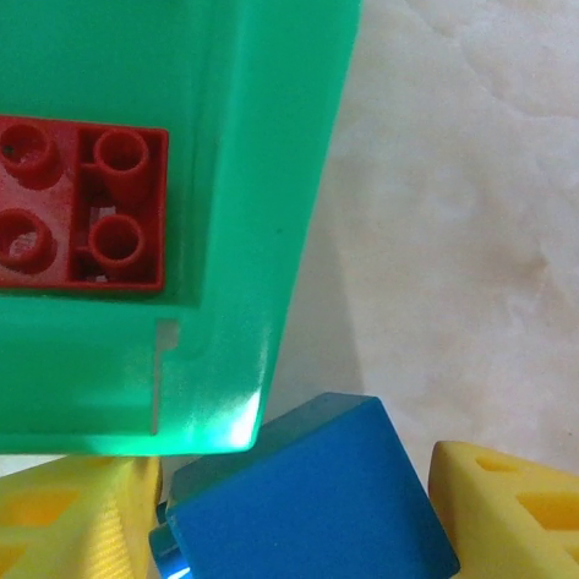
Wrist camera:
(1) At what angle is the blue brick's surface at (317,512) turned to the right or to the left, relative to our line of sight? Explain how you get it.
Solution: Normal (right, down, forward): (0.17, -0.15, -0.97)
Result: right by 13 degrees
